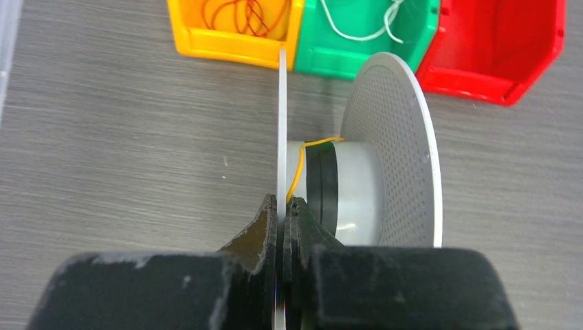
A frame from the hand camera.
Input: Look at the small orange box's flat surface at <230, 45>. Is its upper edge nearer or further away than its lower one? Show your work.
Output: Normal (right, down, forward): x=-0.06, y=0.73, z=-0.68
Result: nearer
